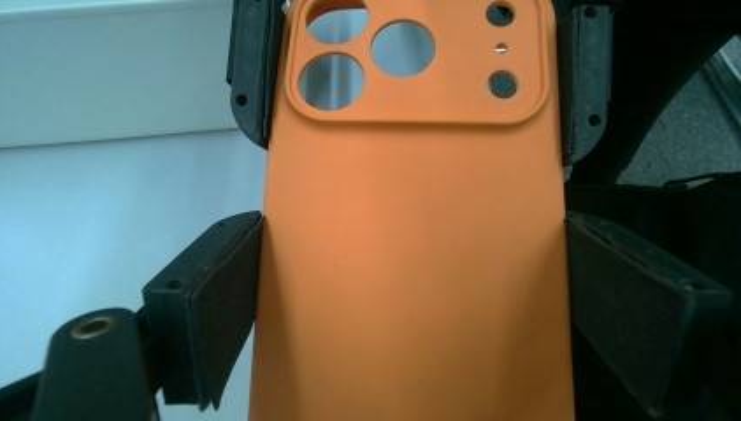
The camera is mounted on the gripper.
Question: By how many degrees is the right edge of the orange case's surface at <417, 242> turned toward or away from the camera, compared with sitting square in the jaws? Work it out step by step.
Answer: Normal (right, down, forward): x=-0.04, y=-0.13, z=-0.99
Line between the fingertips: x=1.00, y=0.00, z=0.00
Result: Toward the camera by 2°

